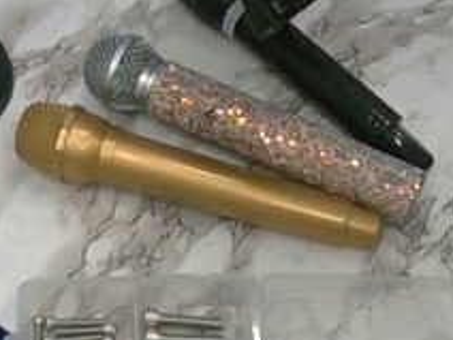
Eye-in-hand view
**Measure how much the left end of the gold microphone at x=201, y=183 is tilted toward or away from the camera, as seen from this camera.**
away by 2°

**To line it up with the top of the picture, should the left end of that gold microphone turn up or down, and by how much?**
turn it down by 16°

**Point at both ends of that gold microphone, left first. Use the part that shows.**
x=17, y=130 and x=378, y=235

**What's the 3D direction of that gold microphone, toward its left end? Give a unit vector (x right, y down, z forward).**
[-0.96, -0.28, 0.00]

